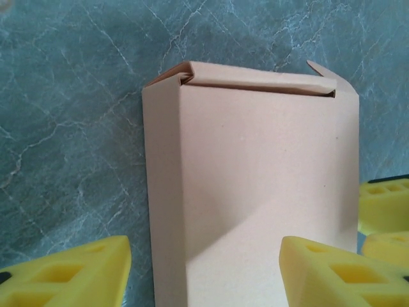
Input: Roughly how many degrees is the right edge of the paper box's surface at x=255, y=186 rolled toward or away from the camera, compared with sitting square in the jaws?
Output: 33 degrees away from the camera
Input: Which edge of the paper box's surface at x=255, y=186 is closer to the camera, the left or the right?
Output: The left edge
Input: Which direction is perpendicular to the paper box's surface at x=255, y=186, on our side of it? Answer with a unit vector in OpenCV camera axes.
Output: (0.54, 0.05, -0.84)
